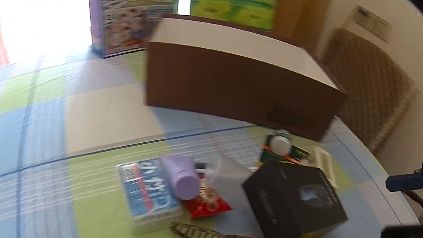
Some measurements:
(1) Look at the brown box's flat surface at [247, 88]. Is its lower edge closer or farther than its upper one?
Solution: Farther
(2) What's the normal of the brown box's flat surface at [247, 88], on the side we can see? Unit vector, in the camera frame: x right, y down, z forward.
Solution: (0.00, 0.59, -0.80)
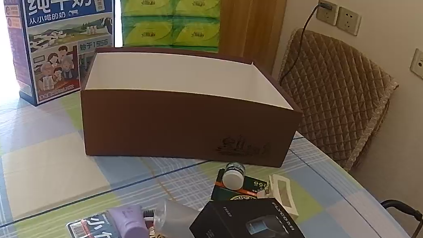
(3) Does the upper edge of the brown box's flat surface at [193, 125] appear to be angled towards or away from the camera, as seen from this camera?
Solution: Towards
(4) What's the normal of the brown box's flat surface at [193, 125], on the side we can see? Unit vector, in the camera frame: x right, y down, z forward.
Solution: (0.18, 0.50, -0.84)
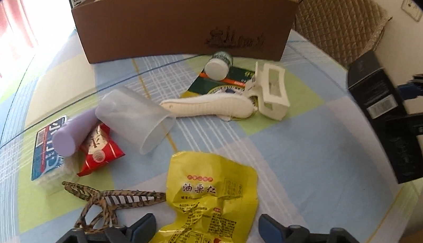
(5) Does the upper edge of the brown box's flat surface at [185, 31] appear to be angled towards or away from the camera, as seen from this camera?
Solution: Towards
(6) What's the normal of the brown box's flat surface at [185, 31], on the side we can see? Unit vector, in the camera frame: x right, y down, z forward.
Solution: (0.00, 0.78, -0.62)
